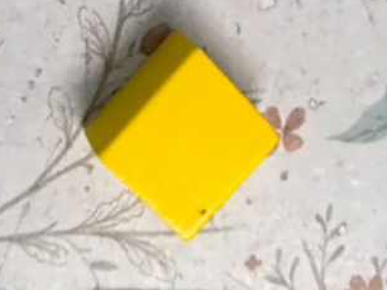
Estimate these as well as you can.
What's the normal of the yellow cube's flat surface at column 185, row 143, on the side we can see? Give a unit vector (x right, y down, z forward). x=0.31, y=0.35, z=-0.88
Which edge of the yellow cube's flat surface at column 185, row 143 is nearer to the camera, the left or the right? the left edge
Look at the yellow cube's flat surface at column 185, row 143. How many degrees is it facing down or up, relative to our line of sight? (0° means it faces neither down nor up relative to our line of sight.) 22° down
